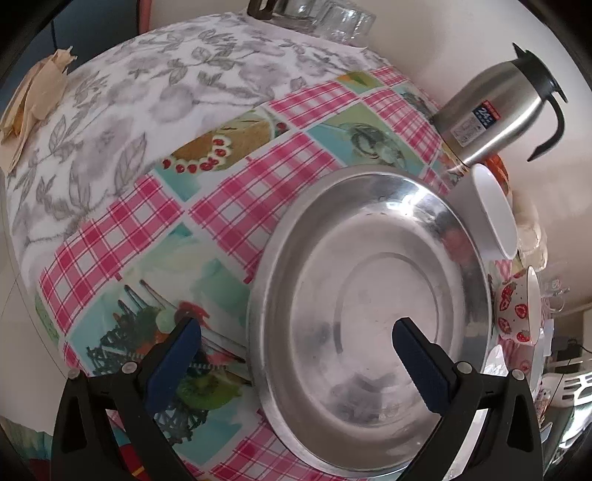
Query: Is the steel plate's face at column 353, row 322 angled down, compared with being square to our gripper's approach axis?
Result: nope
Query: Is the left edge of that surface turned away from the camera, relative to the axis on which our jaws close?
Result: nope
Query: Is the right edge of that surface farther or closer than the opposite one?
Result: farther
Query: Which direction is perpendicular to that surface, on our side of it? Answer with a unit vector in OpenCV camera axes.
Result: (0.31, -0.32, -0.90)
